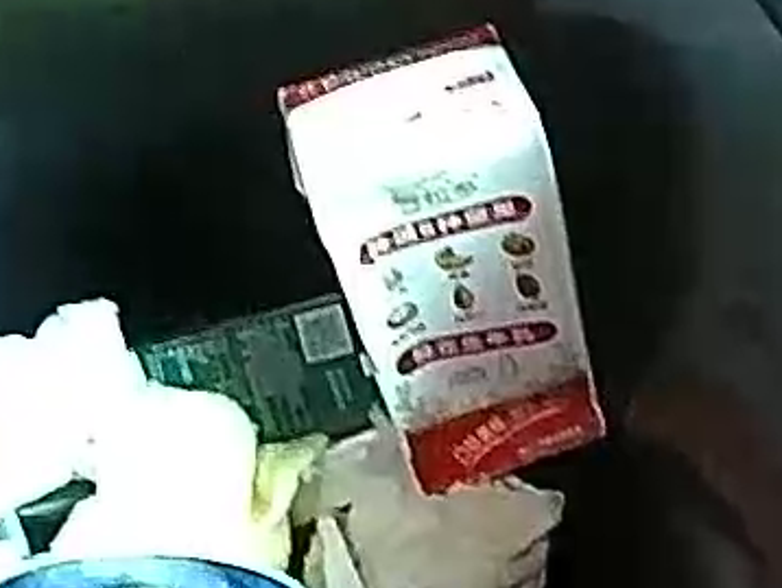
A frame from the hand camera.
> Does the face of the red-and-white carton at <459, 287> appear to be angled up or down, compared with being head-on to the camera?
down
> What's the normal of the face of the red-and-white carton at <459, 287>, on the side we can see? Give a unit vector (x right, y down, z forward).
[0.12, 0.72, -0.68]
